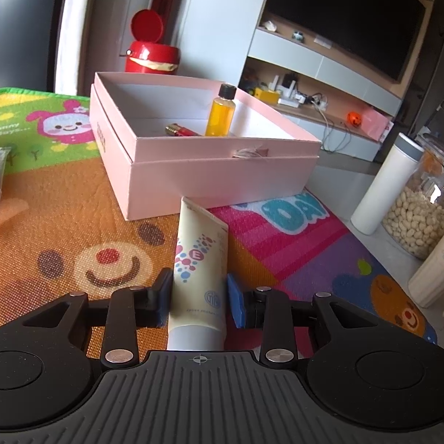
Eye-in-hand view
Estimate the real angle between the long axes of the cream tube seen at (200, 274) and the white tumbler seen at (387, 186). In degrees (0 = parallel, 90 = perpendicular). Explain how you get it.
Ends: upper (203, 197); lower (197, 351)
Axis, lower to upper (right, down, forward): x=-0.04, y=-0.57, z=0.82
Other ends: upper (412, 140); lower (357, 230)
Other axis, lower to upper: x=0.26, y=-0.72, z=-0.65
Result: 83 degrees.
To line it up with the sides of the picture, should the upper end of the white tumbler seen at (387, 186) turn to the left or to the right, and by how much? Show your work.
Ends: upper (412, 140); lower (357, 230)
Result: Turn it 31 degrees to the left.
